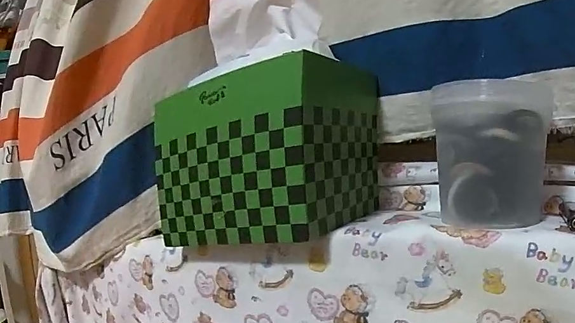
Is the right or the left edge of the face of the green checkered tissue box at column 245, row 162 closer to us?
right
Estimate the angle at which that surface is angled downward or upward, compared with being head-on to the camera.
down by 5°
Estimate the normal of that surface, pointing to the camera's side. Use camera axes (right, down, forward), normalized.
[-0.57, 0.06, -0.82]
